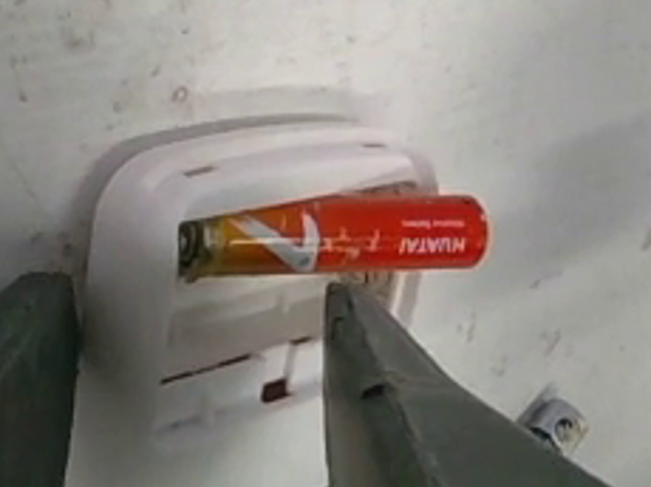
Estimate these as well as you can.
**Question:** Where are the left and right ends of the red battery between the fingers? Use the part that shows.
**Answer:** x=178, y=246 and x=488, y=228

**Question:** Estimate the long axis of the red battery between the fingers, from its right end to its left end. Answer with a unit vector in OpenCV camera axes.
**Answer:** x=-0.86, y=0.05, z=-0.51

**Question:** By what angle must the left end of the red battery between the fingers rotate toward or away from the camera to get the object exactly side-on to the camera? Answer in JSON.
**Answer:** {"turn": "away", "degrees": 31}

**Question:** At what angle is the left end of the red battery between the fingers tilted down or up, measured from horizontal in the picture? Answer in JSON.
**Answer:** {"direction": "down", "degrees": 3}

